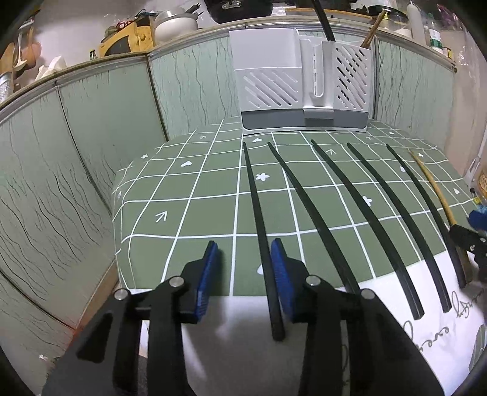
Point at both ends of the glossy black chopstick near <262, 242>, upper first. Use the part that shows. <243, 142> and <279, 341>
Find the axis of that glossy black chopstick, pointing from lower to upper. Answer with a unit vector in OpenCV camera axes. (-0.07, -0.63, 0.77)
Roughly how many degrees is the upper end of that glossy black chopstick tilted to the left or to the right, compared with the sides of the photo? 10 degrees left
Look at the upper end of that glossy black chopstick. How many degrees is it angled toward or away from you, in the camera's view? 52 degrees away
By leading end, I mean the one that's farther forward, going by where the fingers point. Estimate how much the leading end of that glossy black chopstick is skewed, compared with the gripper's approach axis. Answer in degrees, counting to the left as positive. 4
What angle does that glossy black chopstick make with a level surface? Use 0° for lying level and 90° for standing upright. 0 degrees
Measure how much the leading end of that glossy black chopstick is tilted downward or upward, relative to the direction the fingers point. 25 degrees up
